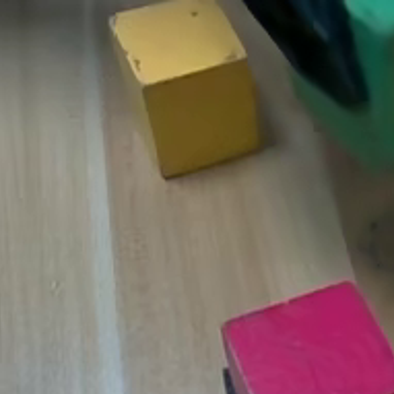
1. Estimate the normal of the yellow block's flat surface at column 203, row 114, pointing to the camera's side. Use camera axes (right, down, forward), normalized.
x=0.31, y=0.44, z=-0.84
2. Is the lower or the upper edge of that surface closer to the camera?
Upper.
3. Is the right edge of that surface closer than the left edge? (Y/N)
N
